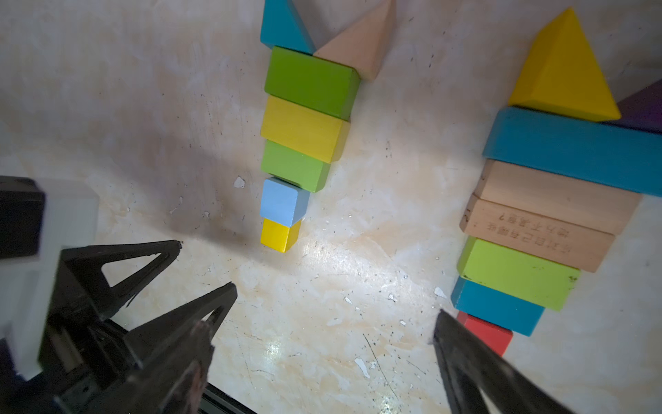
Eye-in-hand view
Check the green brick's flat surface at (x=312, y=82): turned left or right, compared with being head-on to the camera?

left

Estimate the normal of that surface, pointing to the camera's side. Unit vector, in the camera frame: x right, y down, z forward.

(-0.27, 0.22, -0.94)

